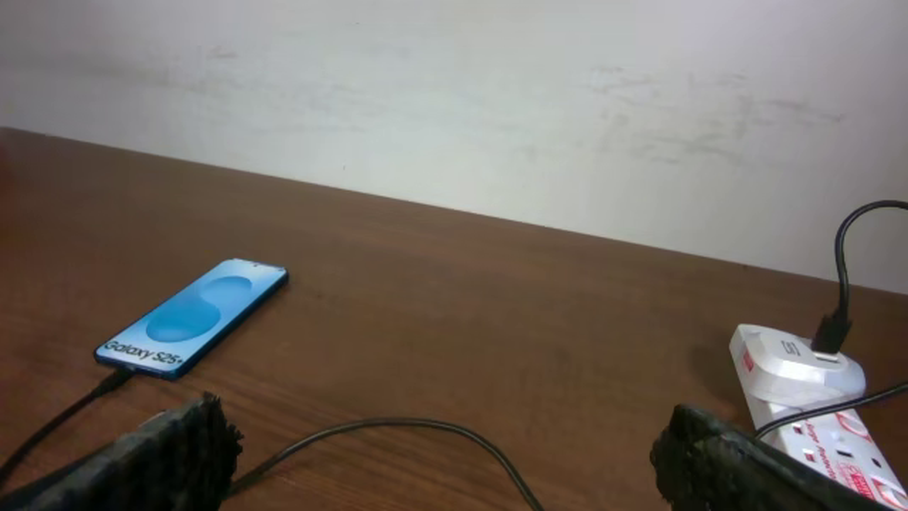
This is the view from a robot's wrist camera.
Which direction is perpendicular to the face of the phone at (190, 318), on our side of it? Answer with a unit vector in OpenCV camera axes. [0.06, -0.88, -0.48]
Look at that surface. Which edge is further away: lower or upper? upper
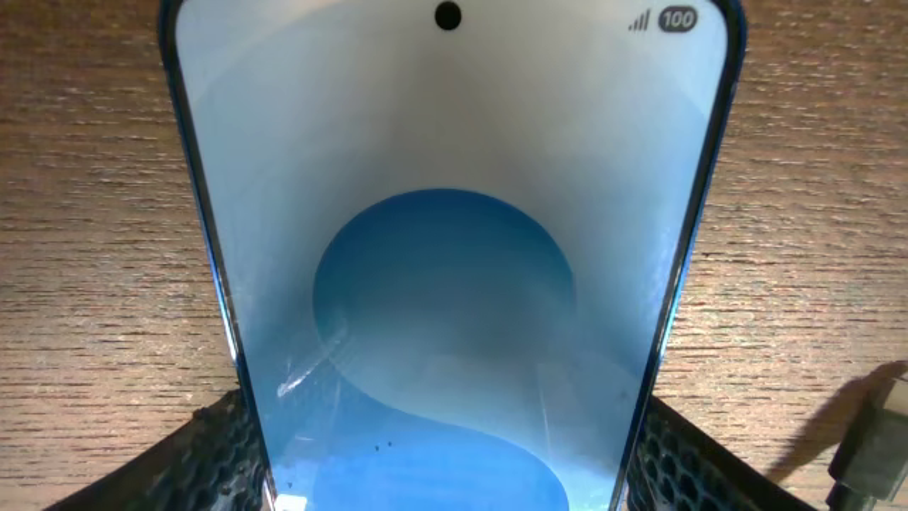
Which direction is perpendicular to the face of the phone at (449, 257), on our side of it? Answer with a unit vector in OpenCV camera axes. [0.00, 0.42, -0.91]
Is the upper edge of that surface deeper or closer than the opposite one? closer
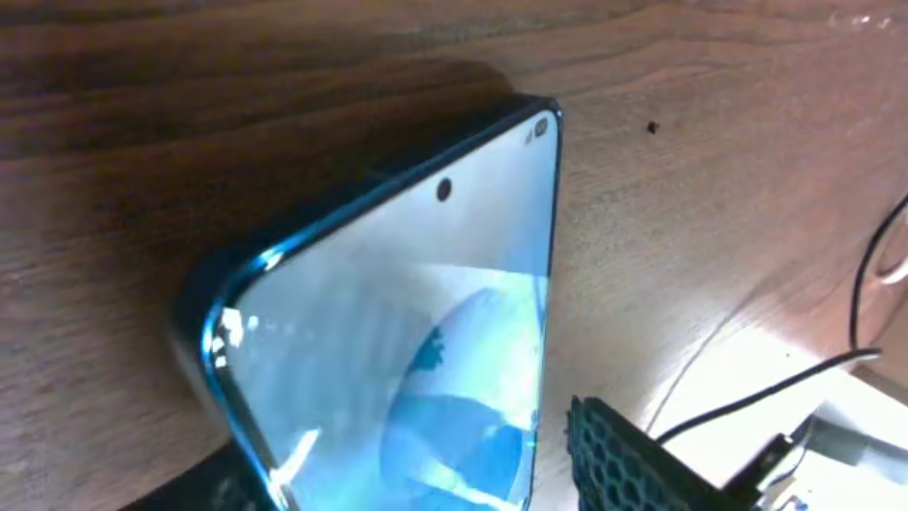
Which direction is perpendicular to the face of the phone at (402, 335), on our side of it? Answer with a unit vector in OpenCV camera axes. [0.67, 0.36, -0.64]
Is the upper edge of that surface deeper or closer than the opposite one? closer
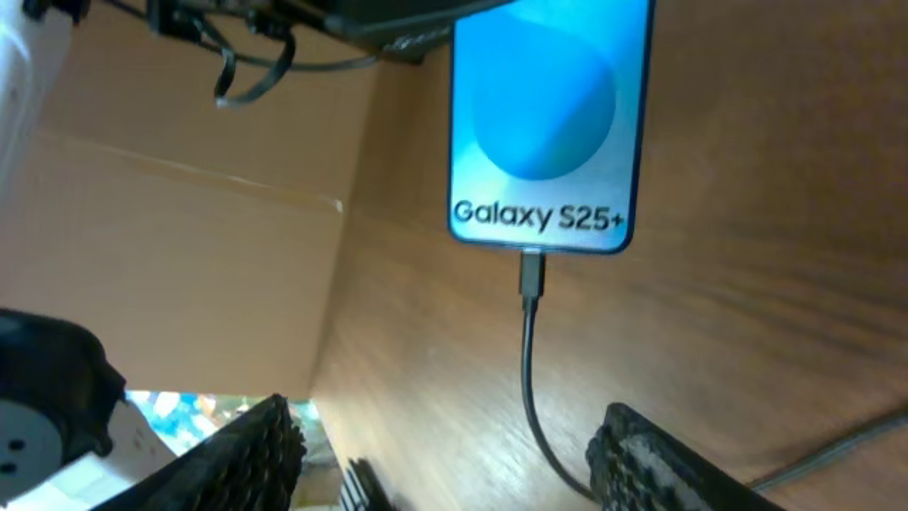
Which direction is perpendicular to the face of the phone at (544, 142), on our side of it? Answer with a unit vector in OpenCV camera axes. [-0.33, 0.16, -0.93]
